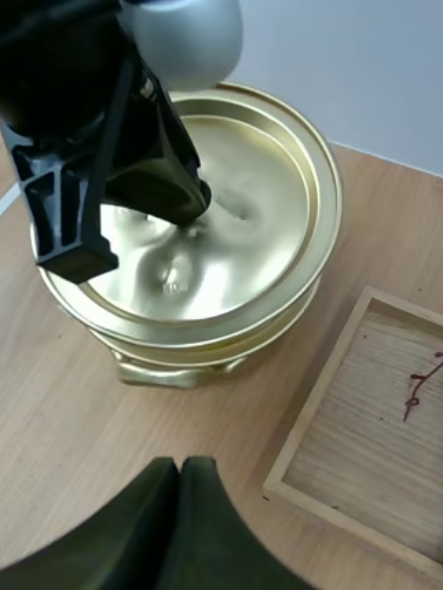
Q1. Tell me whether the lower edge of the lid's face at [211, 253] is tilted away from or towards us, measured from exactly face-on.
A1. Towards us.

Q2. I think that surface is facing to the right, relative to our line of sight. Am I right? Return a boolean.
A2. False

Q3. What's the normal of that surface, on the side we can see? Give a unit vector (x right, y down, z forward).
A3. (-0.11, -0.45, -0.89)

